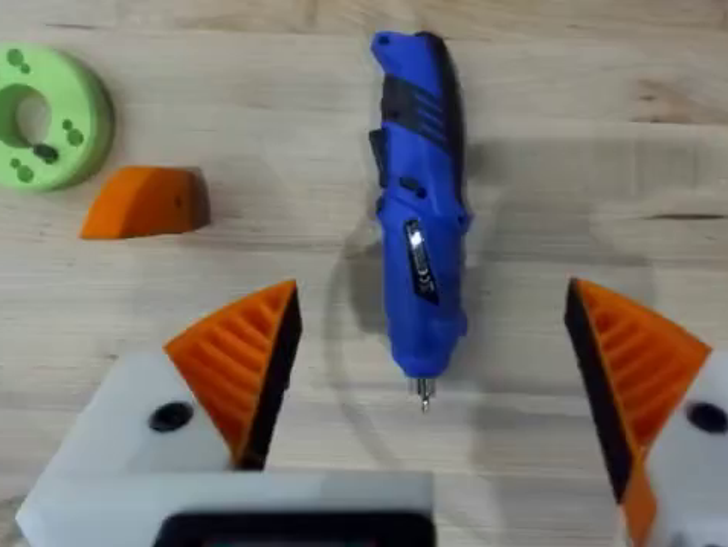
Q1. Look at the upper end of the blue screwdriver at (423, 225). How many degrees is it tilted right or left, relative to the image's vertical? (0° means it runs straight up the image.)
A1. 1 degree left

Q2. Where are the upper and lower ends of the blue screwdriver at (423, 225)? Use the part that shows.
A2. (421, 31) and (425, 410)

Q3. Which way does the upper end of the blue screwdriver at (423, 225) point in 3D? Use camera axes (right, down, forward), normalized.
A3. [-0.02, -1.00, -0.06]

